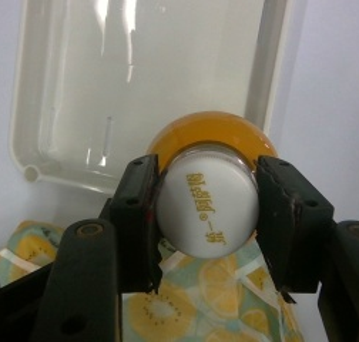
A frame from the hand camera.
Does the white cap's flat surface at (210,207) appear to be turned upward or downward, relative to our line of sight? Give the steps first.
Normal (right, down, forward): x=-0.06, y=0.19, z=-0.98
Result: downward
